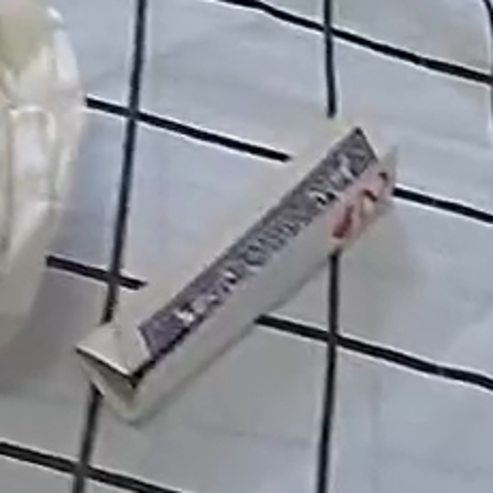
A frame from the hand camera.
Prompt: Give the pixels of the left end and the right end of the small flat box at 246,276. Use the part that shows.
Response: 100,396 and 383,148

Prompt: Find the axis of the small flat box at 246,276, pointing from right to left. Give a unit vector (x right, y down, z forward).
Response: x=-0.61, y=0.46, z=-0.64

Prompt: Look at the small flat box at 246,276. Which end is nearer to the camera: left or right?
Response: Left

